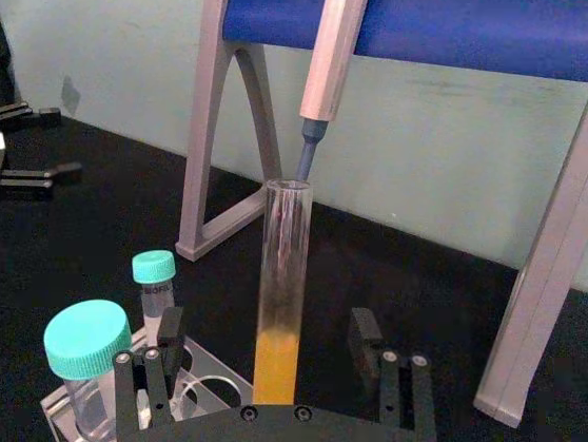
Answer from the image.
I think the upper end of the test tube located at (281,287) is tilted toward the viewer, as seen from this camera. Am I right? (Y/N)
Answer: Y
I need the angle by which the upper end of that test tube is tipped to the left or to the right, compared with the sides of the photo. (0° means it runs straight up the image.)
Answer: 6° right.
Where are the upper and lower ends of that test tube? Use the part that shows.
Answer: (293,180) and (269,405)
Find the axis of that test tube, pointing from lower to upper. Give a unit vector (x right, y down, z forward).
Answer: [0.11, -0.94, -0.33]
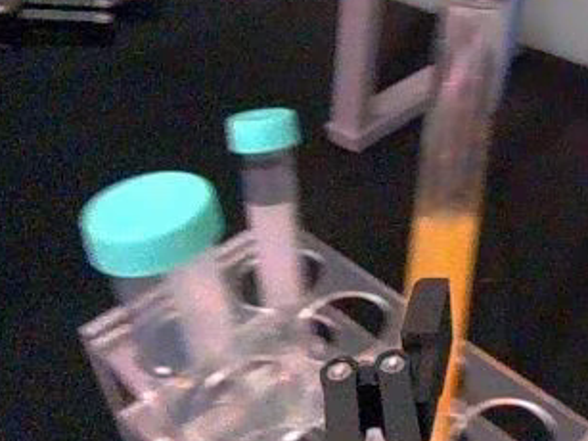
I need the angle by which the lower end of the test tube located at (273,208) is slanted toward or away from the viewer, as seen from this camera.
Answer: 21° away.
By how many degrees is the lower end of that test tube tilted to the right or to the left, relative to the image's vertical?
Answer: 8° right.
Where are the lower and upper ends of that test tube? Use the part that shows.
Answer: (287,311) and (260,109)
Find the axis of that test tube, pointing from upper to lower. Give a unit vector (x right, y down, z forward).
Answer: [0.14, 0.92, 0.38]
